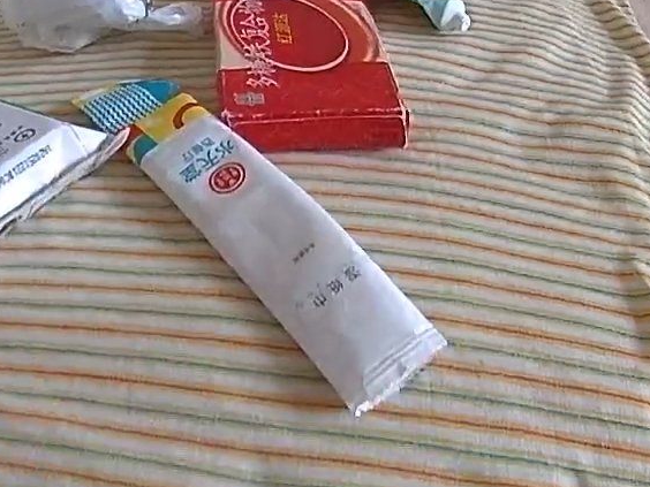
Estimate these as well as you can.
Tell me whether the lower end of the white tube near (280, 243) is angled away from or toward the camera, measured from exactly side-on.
toward the camera
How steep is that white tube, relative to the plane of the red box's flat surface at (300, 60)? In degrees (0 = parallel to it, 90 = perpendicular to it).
0 degrees
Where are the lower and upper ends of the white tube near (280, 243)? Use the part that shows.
(402, 385) and (147, 110)
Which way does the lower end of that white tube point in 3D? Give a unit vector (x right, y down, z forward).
[0.60, 0.62, -0.50]
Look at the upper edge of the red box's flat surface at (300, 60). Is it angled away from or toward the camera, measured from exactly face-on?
away from the camera
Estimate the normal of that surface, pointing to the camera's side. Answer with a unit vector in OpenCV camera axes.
[0.04, -0.66, -0.75]
